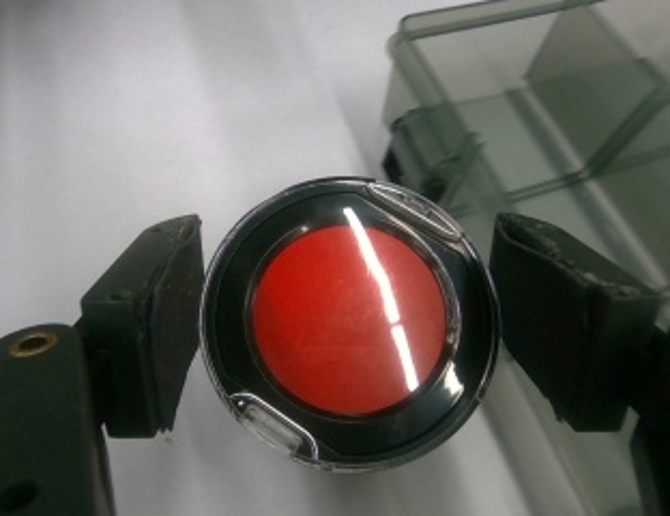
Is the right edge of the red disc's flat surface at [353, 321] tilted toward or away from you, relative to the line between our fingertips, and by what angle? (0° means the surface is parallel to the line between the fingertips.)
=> toward by 2°
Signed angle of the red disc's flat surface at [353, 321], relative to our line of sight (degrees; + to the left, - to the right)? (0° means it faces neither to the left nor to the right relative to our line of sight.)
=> -3
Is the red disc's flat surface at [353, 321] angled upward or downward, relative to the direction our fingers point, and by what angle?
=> up by 33°
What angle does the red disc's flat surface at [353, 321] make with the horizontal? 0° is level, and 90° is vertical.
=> 12°
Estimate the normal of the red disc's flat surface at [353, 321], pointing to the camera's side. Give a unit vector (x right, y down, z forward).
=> x=0.02, y=-0.26, z=-0.96
